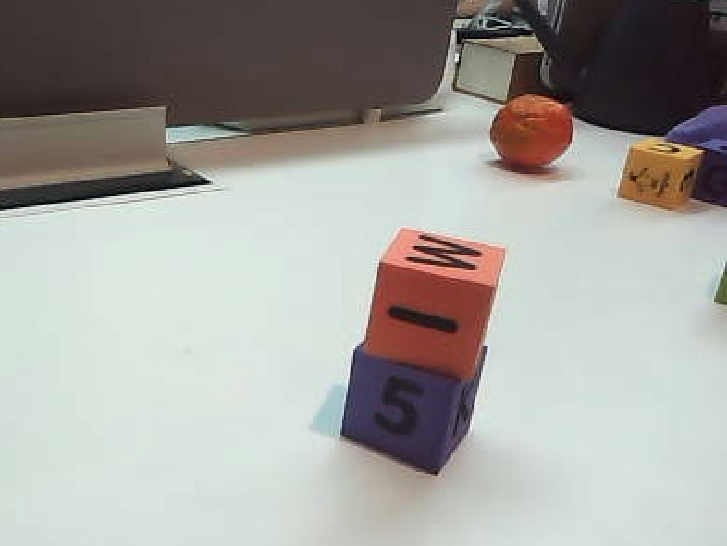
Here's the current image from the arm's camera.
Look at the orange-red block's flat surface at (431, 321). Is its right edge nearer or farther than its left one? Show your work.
Normal (right, down, forward): x=-0.29, y=0.35, z=-0.89
Result: Nearer.

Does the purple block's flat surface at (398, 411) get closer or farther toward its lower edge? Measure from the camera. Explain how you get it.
Normal (right, down, forward): x=-0.35, y=0.32, z=-0.88
Result: Farther.

